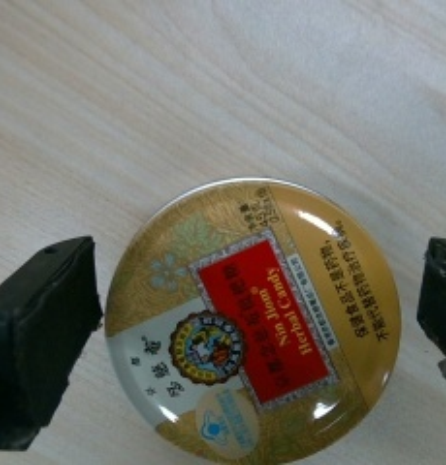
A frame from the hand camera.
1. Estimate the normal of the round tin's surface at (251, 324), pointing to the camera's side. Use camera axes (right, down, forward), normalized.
x=-0.01, y=0.10, z=-0.99
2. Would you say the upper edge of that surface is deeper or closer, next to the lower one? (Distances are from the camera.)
closer
